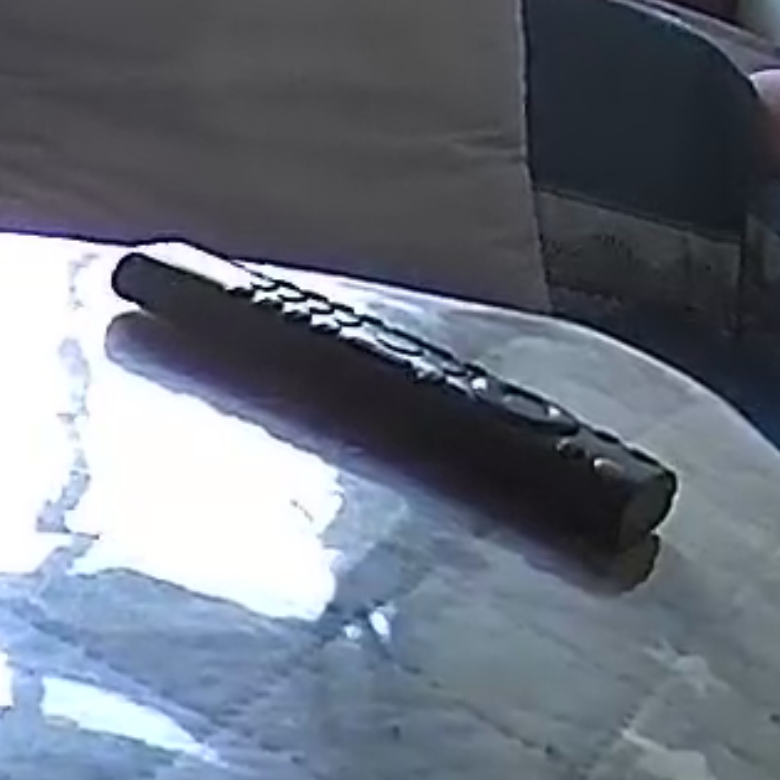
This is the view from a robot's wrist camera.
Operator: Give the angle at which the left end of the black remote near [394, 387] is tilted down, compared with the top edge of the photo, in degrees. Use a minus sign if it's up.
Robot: -26
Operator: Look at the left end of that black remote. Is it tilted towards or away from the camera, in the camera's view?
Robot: away
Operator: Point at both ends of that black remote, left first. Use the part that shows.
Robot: [117, 265] and [662, 529]
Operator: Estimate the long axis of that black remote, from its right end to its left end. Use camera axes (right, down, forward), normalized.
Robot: x=-0.83, y=-0.36, z=0.42
